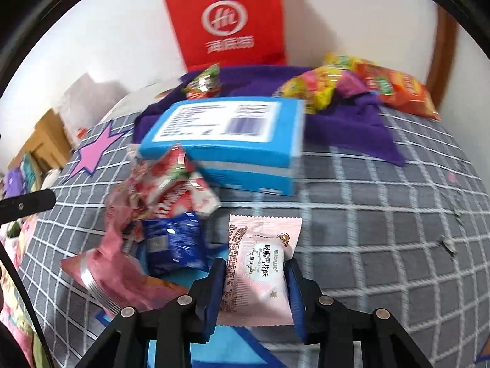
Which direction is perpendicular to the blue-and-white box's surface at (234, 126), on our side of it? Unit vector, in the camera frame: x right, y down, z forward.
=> x=-0.15, y=-0.57, z=-0.81
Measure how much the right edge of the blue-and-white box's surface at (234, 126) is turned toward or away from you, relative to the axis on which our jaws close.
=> 6 degrees toward
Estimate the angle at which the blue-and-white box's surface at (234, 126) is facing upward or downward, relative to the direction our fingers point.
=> 41 degrees up
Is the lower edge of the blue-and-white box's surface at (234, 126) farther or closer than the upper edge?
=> Closer
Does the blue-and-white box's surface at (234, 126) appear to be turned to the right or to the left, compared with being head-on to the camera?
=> Left
